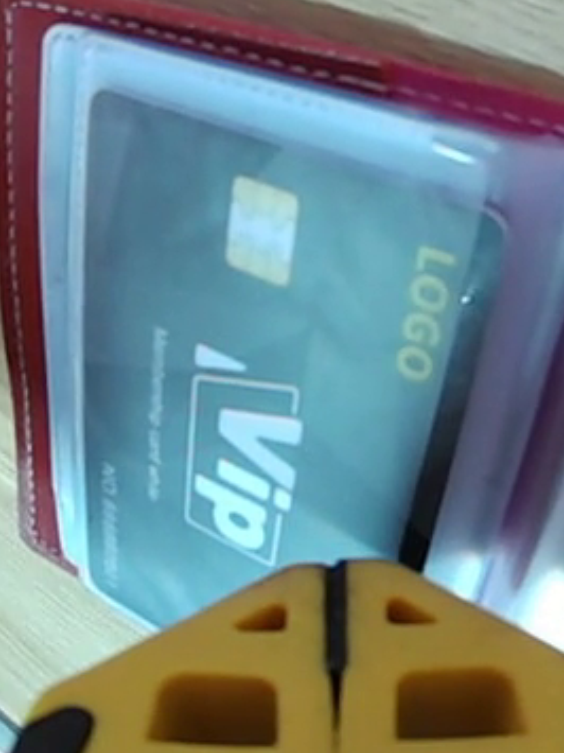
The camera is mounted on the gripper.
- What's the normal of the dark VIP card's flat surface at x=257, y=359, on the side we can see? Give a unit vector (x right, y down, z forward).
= (-0.53, 0.41, -0.75)
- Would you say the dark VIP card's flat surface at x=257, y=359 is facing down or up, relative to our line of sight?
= Down
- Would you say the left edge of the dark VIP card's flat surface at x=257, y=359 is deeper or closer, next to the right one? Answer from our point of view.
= Deeper
